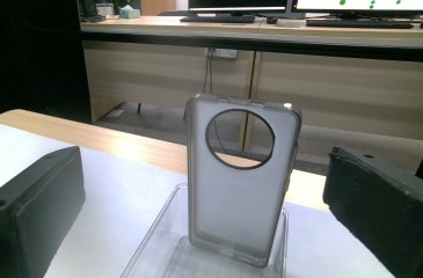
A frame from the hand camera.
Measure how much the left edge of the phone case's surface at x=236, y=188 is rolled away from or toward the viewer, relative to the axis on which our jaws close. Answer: Away by 21 degrees
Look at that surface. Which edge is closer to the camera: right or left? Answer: Right
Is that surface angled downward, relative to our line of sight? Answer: Yes
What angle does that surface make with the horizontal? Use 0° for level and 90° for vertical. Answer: 87 degrees
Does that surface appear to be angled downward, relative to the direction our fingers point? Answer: Yes
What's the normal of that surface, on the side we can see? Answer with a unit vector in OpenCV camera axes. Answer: x=-0.26, y=0.50, z=-0.83
